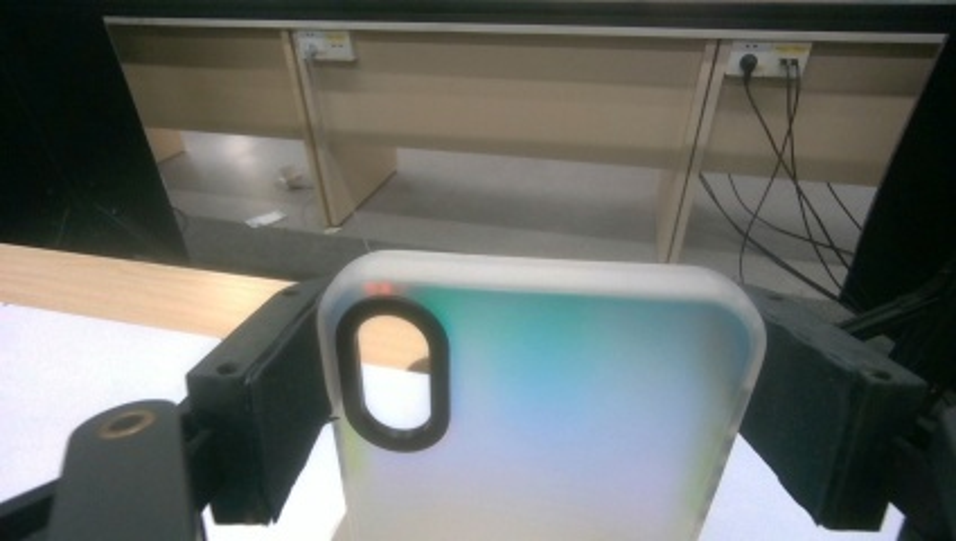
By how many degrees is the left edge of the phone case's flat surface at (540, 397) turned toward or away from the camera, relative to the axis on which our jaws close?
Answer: 4° away from the camera
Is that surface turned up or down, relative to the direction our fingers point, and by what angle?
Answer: 6° down
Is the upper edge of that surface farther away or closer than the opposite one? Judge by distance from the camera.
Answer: Closer
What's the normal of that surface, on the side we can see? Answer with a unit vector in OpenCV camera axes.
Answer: [-0.06, 0.40, -0.91]
